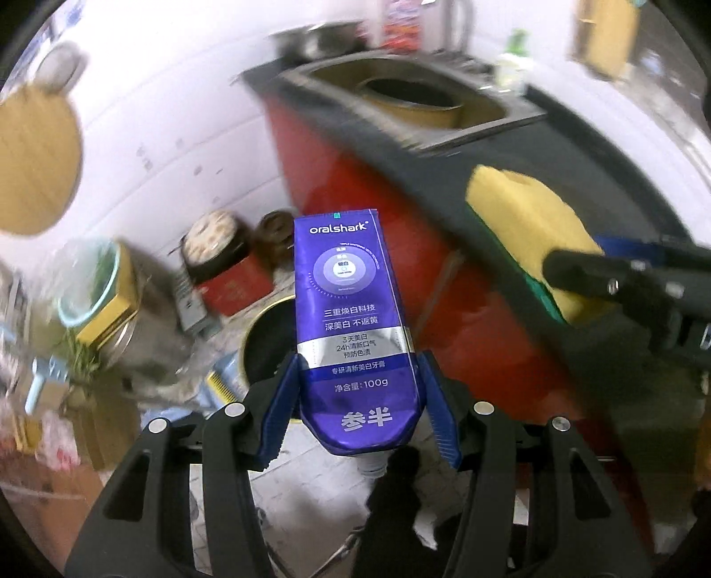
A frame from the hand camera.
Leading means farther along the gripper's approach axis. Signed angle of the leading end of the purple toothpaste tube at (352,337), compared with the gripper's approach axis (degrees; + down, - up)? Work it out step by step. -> Ends: upper (337,211); lower (369,462)
Axis, lower to upper (right, down, forward): x=-0.12, y=-0.83, z=0.55
Fingers: x=-0.01, y=-0.26, z=0.96
Result: -41
